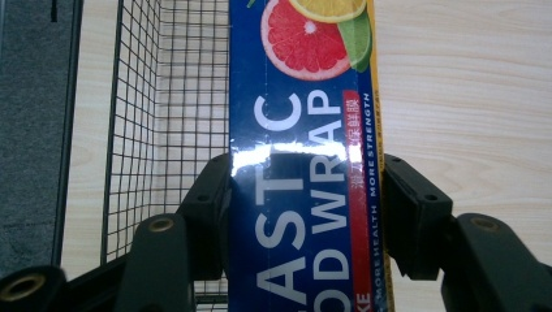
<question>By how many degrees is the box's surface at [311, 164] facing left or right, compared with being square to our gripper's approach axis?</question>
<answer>1 deg right</answer>
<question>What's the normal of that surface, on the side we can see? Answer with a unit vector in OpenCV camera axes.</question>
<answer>x=0.01, y=-0.15, z=-0.99</answer>
